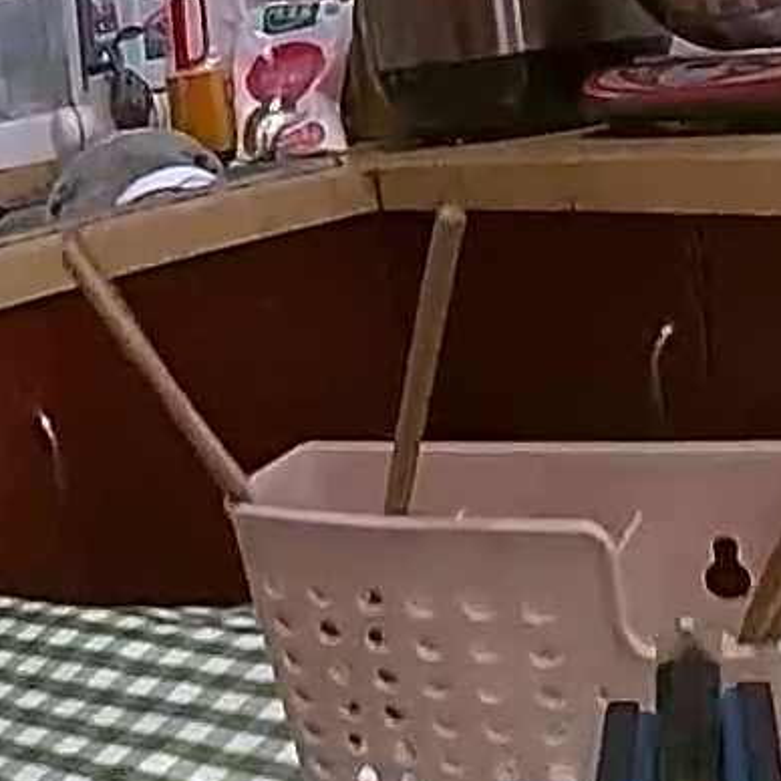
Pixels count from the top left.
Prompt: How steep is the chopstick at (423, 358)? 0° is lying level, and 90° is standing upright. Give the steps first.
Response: Ends: upper (453, 201); lower (395, 515)
Axis, lower to upper (right, down, forward): x=0.13, y=-0.80, z=-0.58
Up: x=-0.15, y=-0.96, z=-0.25
Result: 63 degrees

